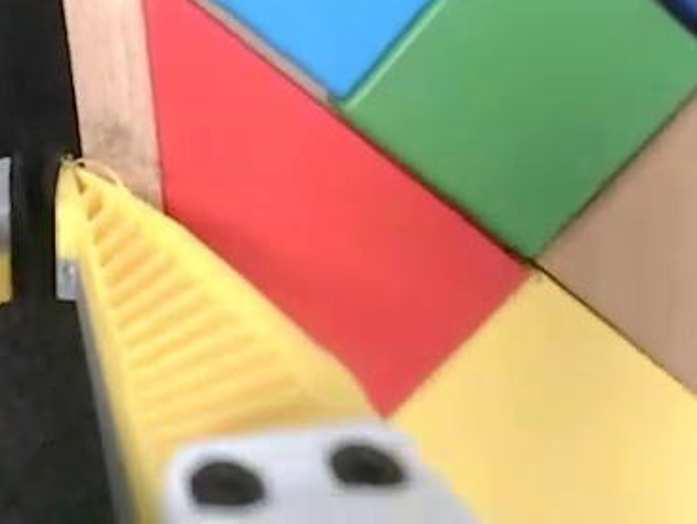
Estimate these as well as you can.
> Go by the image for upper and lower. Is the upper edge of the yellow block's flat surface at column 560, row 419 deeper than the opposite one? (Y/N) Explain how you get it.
Normal (right, down, forward): (0.31, 0.42, -0.86)
Result: N
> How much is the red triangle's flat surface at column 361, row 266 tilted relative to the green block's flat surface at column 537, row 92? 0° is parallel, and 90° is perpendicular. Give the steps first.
Normal (right, down, forward): (0.27, 0.42, -0.87)
Other normal: (0.25, 0.32, -0.91)
Result: 7°
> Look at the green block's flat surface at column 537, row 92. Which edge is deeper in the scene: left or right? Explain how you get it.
Normal (right, down, forward): (0.25, 0.32, -0.91)
Result: the right edge
